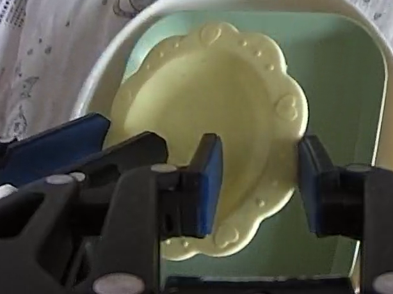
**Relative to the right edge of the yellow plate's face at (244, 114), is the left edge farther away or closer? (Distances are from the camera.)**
Farther away

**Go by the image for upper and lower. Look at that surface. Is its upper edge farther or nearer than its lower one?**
Farther

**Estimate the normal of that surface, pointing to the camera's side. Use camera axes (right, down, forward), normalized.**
[-0.58, -0.23, -0.78]

